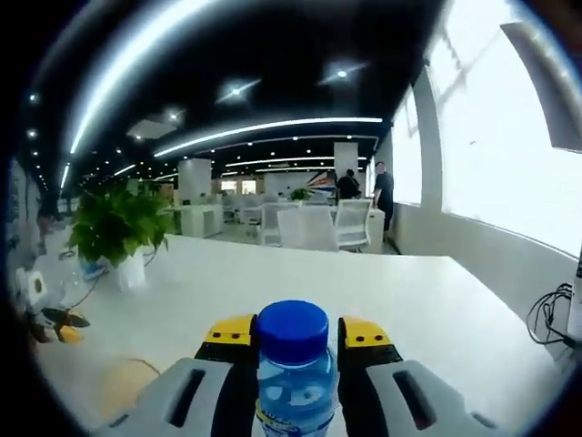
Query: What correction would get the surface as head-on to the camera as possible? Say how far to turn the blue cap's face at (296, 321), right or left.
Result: Turn it 1 degree left
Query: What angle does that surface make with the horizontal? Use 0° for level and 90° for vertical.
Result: 9 degrees
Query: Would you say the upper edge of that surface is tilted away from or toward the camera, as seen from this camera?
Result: Away
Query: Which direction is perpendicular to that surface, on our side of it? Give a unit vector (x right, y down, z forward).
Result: (0.01, -0.96, -0.28)
